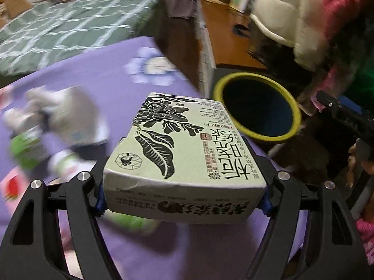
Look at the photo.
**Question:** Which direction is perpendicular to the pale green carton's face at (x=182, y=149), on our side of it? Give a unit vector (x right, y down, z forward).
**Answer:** (0.14, -0.84, -0.52)

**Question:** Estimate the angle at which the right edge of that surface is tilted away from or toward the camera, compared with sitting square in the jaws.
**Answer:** 6 deg away from the camera

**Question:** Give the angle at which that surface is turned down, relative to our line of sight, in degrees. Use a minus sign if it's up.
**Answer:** -55

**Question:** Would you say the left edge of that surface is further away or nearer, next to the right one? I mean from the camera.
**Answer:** nearer

